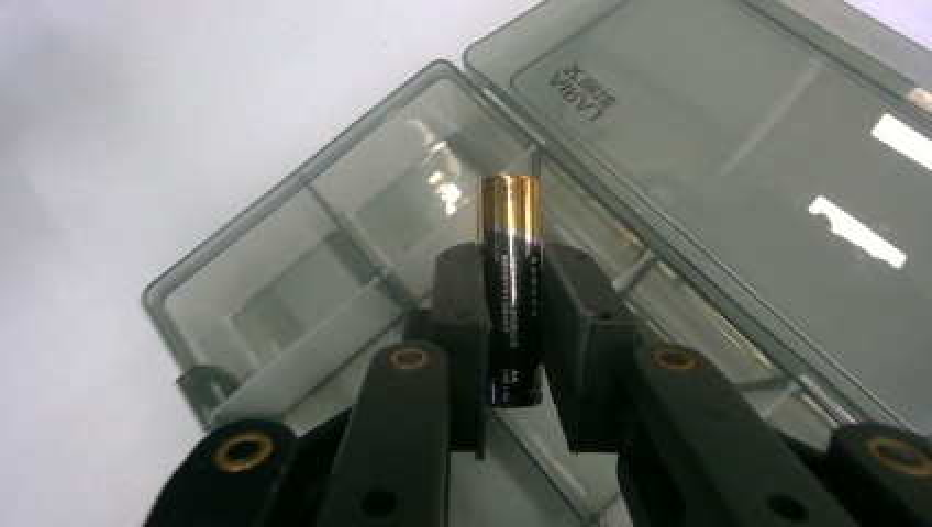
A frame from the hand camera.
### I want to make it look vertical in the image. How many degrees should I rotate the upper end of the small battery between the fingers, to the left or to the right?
Turn it 2° to the right

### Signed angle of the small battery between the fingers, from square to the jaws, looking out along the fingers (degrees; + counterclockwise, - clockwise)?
1

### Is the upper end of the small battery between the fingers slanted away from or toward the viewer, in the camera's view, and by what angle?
6° away from the viewer

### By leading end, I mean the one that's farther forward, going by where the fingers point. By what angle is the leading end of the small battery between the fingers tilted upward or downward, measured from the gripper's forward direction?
63° upward

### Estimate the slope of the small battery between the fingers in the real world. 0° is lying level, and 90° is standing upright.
8°

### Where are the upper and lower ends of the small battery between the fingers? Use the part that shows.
(509, 174) and (518, 405)

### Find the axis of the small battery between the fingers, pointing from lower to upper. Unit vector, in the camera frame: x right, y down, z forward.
x=-0.02, y=-0.99, z=0.16

